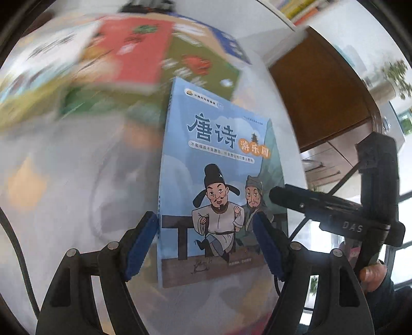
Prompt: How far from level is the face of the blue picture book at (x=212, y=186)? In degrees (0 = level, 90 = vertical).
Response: 3°

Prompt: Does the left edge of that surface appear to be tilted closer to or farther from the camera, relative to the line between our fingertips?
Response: closer

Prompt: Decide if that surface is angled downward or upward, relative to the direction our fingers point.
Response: up

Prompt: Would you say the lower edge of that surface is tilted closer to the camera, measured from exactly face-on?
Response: yes

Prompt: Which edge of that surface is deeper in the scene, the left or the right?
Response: right

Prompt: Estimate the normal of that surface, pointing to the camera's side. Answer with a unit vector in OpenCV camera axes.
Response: [0.52, -0.26, -0.81]

